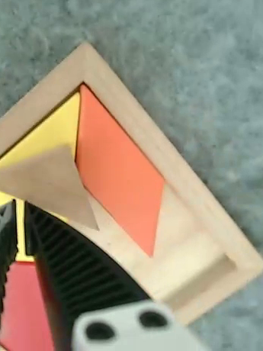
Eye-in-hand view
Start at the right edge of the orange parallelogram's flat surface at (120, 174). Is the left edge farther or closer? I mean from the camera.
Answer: Closer.
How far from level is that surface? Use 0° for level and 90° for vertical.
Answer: 2 degrees.
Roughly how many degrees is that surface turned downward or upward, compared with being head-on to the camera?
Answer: Down by 21 degrees.
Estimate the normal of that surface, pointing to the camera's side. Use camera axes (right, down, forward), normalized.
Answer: x=0.25, y=0.35, z=-0.90
